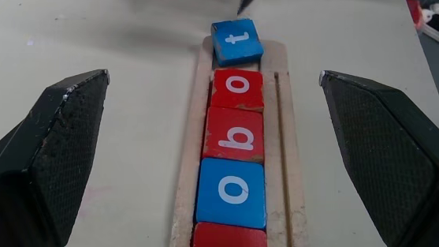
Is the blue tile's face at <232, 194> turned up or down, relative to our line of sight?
up
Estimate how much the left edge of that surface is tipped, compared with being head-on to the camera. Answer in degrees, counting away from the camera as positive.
-5
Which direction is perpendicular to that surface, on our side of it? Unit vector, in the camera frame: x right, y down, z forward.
[0.05, -0.59, -0.81]
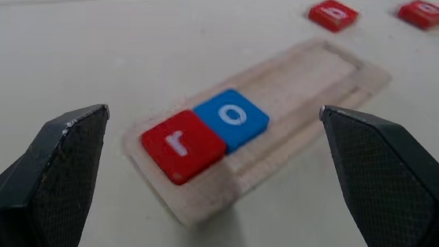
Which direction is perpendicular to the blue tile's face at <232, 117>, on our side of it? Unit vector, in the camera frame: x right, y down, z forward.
[0.19, -0.59, -0.78]
